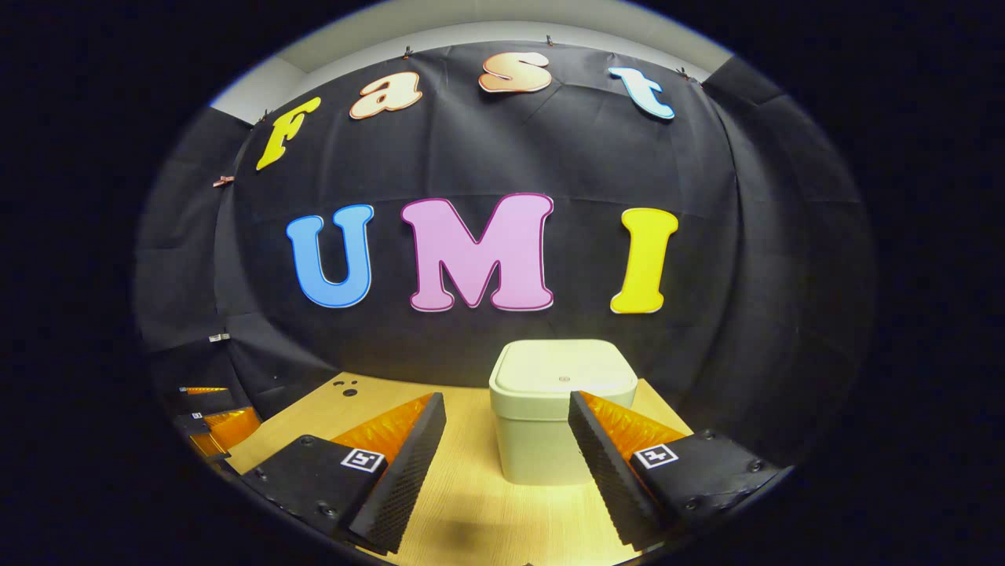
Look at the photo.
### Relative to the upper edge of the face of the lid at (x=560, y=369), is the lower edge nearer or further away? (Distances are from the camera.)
Nearer

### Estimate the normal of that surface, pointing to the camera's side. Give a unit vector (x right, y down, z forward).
[-0.04, -0.99, -0.09]

